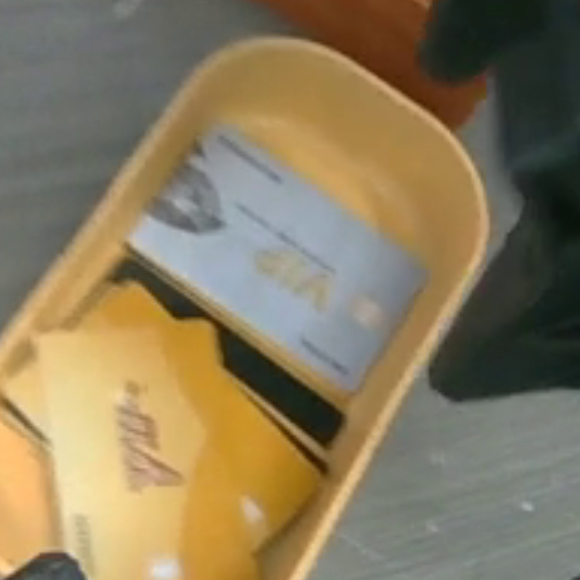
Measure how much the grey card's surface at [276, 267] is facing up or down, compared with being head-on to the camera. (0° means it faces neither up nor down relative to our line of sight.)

Up by 23 degrees

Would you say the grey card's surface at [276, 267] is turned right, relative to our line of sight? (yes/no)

Yes

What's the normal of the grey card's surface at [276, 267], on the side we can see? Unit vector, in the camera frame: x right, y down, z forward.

(0.27, -0.37, -0.89)

